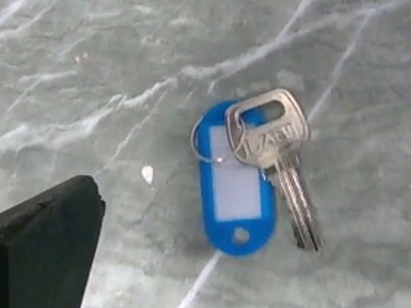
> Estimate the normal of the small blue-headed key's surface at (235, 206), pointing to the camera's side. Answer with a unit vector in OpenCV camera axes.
[-0.14, 0.03, -0.99]
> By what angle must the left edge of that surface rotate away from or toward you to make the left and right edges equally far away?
Turn it 5 degrees toward me
